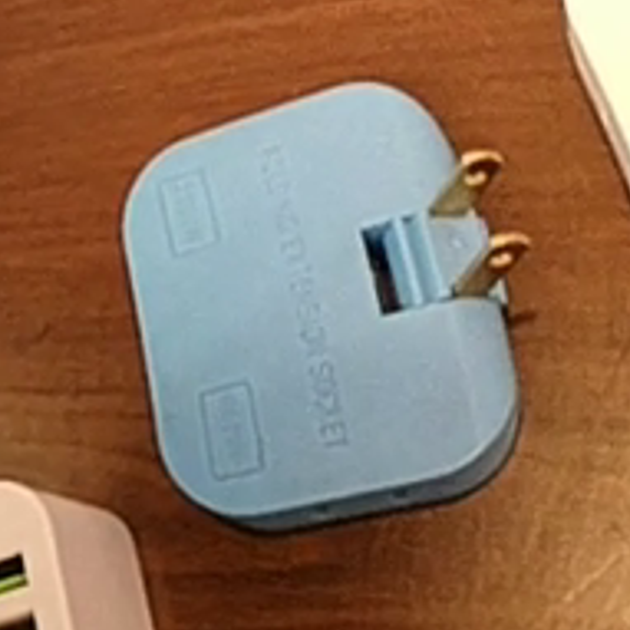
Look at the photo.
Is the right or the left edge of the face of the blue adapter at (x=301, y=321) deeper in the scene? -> the left edge
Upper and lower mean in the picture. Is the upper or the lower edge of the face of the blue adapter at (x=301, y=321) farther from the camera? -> the upper edge
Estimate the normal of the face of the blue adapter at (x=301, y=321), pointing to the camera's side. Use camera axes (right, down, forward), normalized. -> (-0.27, -0.31, -0.91)
